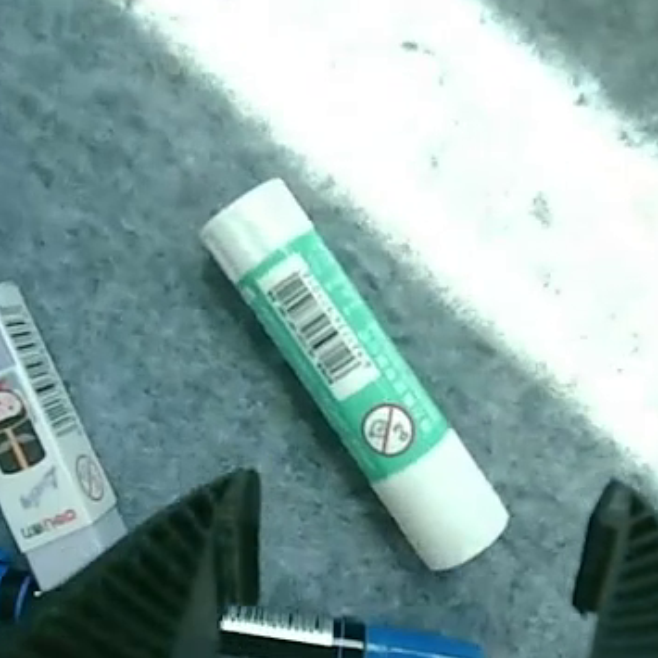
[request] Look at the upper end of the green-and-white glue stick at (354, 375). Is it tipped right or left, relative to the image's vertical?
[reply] left
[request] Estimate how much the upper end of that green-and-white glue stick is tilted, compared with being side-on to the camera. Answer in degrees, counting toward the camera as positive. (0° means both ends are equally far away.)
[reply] 5
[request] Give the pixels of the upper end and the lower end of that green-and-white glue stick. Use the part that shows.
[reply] (235, 200) and (479, 555)
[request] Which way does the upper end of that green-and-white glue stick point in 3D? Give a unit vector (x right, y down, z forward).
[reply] (-0.57, -0.82, -0.01)
